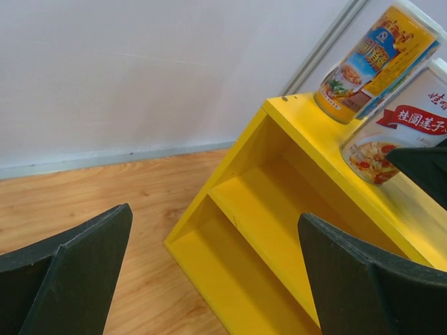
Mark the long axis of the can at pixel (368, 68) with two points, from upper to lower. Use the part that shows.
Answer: (421, 10) and (327, 114)
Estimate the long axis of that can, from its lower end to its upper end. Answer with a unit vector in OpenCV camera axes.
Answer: x=0.48, y=-0.65, z=-0.58
